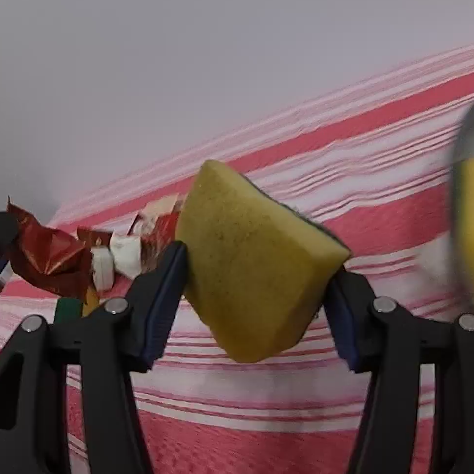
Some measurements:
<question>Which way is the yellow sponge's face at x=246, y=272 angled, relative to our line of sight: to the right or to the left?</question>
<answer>Left.</answer>
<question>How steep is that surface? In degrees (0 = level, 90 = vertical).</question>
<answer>45 deg.</answer>
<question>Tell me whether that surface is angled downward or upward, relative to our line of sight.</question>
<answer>Down.</answer>
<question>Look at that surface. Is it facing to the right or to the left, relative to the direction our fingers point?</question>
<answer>Left.</answer>
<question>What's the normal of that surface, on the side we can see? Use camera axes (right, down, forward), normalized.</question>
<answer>x=-0.65, y=0.09, z=-0.75</answer>
